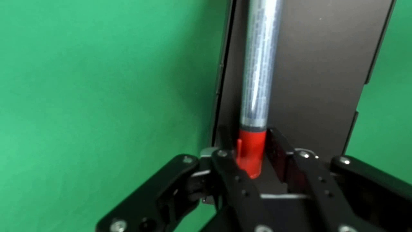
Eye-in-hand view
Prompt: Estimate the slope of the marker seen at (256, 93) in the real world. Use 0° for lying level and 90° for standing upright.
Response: 0°.

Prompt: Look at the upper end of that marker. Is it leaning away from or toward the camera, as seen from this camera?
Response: Toward.

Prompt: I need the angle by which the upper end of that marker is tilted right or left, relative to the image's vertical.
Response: 6° right.

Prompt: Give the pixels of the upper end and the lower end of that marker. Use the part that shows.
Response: (266, 0) and (247, 178)

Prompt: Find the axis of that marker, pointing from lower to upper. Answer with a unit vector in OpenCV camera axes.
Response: (0.04, -0.96, -0.29)

